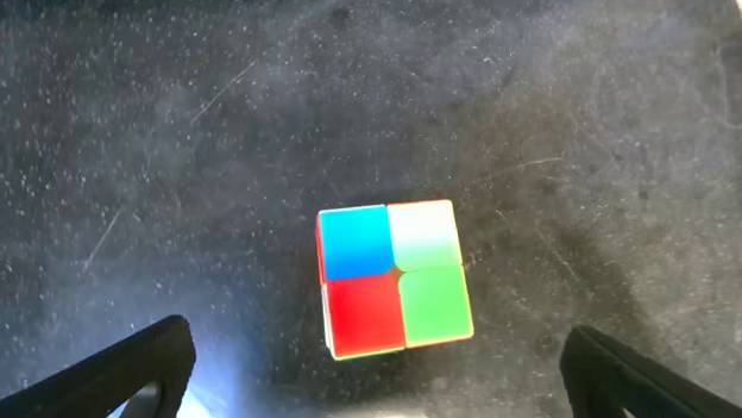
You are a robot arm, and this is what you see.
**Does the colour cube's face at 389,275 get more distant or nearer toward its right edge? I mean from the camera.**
More distant

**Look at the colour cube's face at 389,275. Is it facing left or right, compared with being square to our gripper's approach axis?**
Right

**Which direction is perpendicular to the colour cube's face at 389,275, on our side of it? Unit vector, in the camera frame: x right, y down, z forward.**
x=0.12, y=-0.26, z=-0.96

